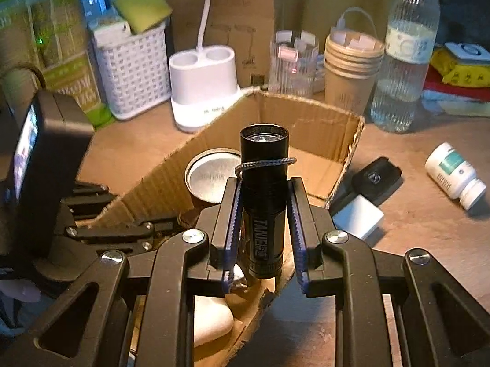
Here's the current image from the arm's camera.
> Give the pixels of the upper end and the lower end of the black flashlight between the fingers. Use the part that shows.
(263,123) and (266,279)
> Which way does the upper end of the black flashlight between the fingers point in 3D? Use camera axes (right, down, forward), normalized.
[-0.04, -0.90, -0.43]
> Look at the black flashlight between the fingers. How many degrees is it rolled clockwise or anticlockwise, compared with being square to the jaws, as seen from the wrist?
Anticlockwise by 1 degree
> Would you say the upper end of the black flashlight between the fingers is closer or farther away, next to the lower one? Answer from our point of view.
Closer
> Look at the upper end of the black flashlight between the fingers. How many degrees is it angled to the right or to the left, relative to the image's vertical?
Left by 1 degree
